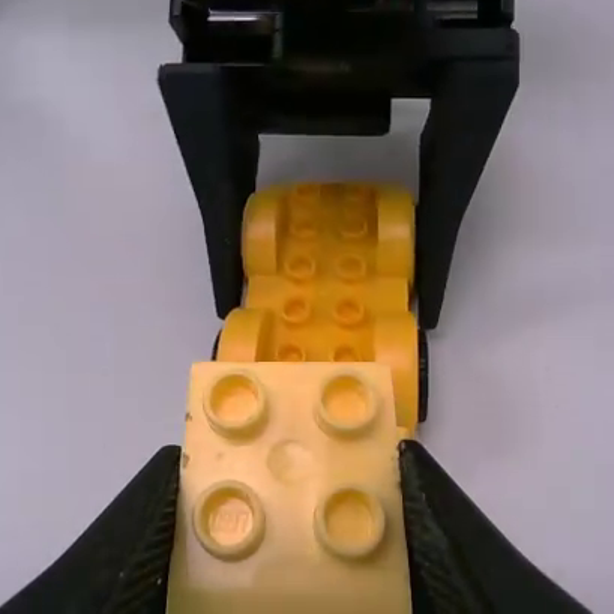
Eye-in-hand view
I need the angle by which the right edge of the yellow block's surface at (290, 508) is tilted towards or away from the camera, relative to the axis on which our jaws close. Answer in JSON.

{"direction": "none", "degrees": 0}

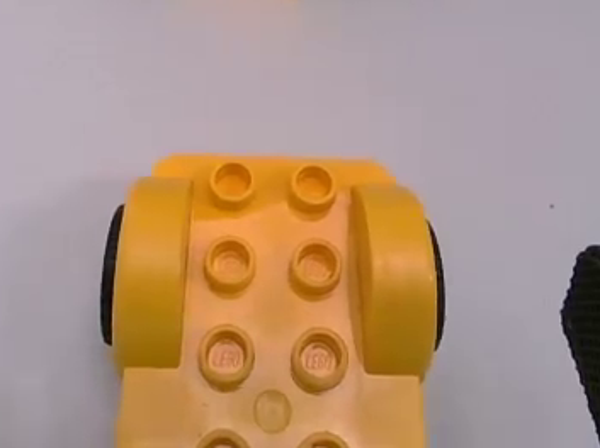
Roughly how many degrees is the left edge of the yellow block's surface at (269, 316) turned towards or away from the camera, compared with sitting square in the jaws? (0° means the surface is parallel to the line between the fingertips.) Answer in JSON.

{"direction": "towards", "degrees": 2}

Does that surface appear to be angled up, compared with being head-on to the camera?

Yes

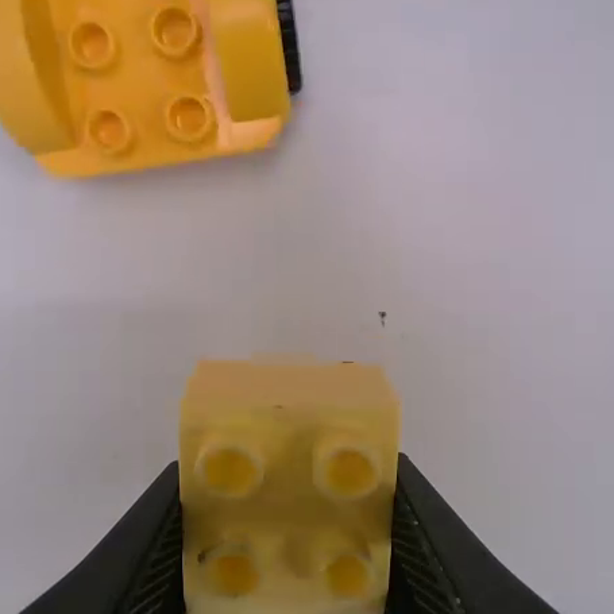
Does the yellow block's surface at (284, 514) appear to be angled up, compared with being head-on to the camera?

No

